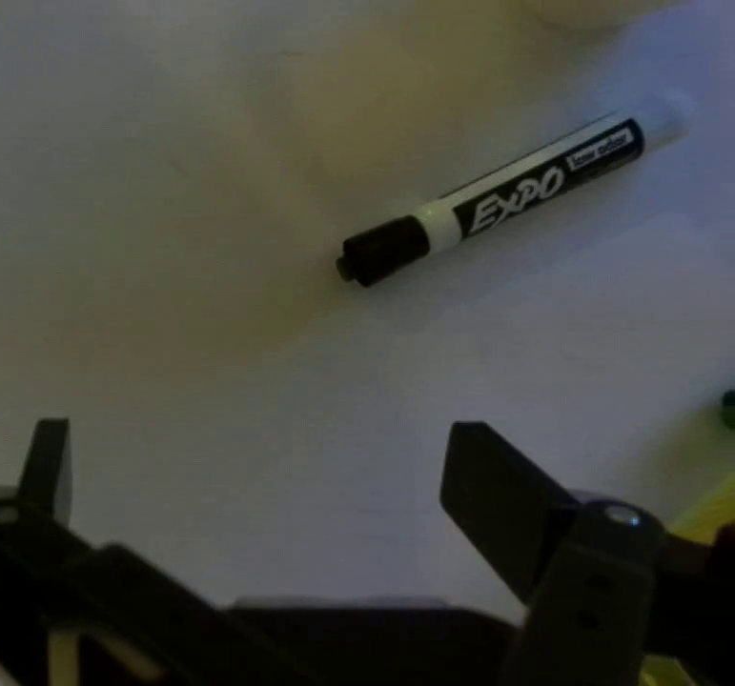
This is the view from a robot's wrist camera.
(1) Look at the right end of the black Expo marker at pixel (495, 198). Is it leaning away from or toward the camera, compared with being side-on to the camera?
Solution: Away from the camera
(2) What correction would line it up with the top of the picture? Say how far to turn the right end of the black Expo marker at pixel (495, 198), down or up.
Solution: Turn it down by 26 deg
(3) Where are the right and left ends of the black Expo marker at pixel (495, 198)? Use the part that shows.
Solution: (692, 103) and (340, 272)
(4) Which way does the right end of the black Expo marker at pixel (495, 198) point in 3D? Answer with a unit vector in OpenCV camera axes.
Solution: [0.86, -0.43, 0.25]
